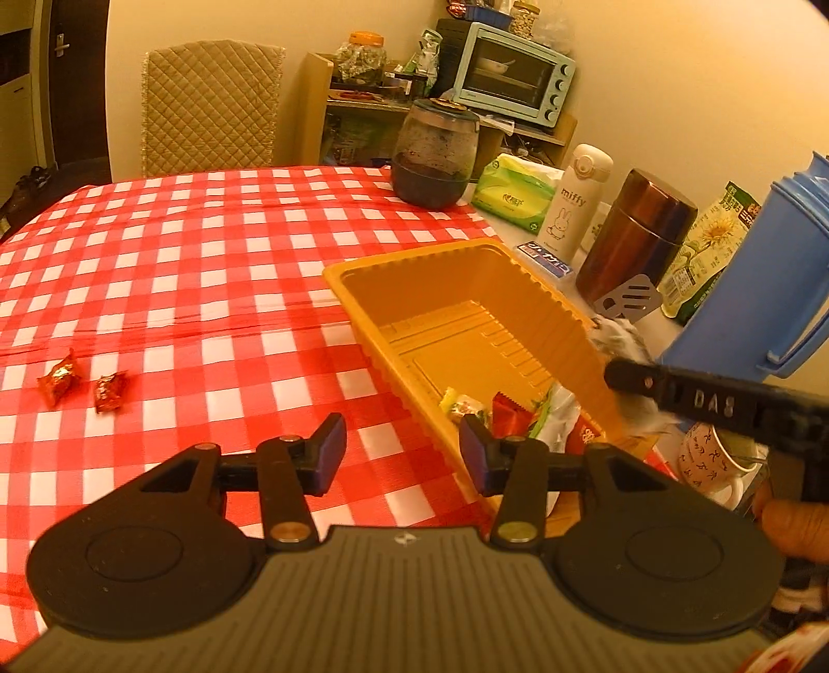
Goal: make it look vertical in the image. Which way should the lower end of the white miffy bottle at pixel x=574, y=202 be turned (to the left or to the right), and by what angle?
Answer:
turn it right by 22 degrees
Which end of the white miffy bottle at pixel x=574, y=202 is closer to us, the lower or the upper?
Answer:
upper
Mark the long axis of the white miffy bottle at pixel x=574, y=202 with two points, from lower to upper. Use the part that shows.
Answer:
x=551, y=256 and x=595, y=147
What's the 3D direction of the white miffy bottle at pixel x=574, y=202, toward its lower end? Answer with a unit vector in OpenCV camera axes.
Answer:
[-0.20, 0.71, 0.67]
